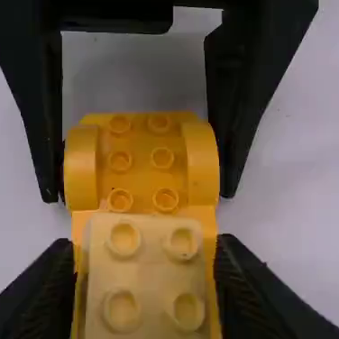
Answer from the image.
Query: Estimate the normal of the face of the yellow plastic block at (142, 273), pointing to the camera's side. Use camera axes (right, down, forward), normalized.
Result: (0.11, -0.36, -0.93)
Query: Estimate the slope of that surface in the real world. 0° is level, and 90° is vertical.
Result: 4°
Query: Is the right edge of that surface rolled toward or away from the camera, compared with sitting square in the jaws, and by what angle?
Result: 3° away
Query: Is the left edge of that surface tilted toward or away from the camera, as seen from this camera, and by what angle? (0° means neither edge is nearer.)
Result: 2° toward
